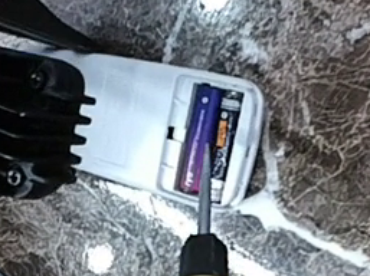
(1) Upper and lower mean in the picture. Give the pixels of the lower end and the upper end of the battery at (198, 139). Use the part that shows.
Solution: (184, 192) and (212, 85)
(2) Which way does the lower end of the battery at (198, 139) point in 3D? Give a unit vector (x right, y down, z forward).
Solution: [-0.25, 0.96, 0.11]
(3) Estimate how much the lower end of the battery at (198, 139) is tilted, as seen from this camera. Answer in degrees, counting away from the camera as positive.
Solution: 6
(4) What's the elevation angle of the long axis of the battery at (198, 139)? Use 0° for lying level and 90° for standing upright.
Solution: 1°
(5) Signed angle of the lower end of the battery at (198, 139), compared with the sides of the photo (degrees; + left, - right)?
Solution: 15
